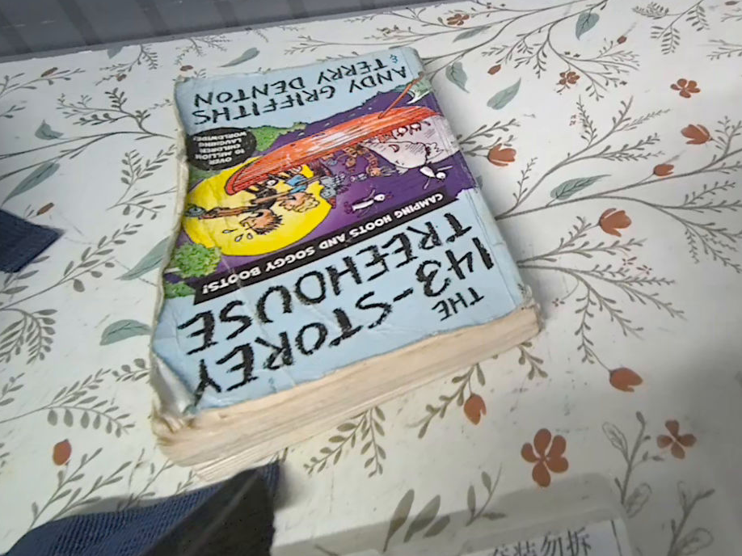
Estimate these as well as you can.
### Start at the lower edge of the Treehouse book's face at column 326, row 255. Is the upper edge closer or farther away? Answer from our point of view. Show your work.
Normal (right, down, forward): (-0.16, -0.64, -0.76)
Result: farther away

